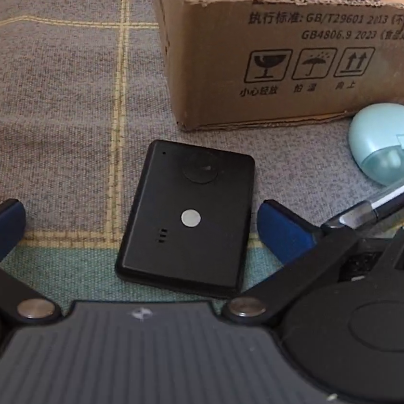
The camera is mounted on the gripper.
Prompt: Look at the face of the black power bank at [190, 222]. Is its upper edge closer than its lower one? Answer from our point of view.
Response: No.

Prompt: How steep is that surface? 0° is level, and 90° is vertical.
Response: 2°.

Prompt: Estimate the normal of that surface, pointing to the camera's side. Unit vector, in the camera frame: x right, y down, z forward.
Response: (0.12, -0.43, -0.89)

